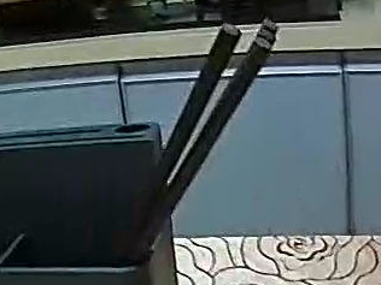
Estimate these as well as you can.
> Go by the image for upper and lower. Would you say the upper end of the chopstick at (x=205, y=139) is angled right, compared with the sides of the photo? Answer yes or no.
Yes.
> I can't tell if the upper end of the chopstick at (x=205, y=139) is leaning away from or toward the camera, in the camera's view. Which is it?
Toward the camera.
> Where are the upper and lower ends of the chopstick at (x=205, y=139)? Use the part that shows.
(x=276, y=24) and (x=133, y=254)
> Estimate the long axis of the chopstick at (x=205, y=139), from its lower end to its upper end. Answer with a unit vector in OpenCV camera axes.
[0.44, -0.72, -0.54]
